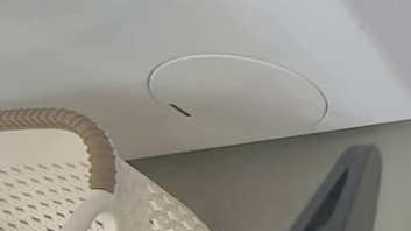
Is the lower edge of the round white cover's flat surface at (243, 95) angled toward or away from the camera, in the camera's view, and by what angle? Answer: away by 61°
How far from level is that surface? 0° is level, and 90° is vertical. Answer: 88°
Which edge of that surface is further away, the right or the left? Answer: left
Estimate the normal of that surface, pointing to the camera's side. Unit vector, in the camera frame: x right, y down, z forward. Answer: x=-0.18, y=0.88, z=-0.44
